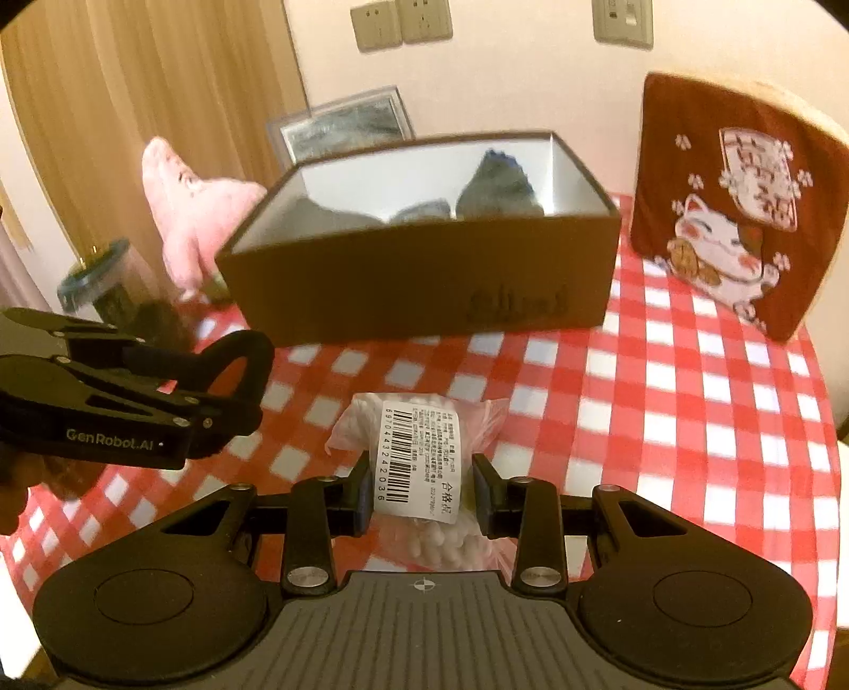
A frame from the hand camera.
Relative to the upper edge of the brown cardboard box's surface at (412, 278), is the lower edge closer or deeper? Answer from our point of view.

deeper

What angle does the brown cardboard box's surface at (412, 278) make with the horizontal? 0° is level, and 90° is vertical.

89 deg

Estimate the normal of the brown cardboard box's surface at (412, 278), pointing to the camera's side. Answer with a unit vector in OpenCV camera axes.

[-0.06, 0.72, -0.69]

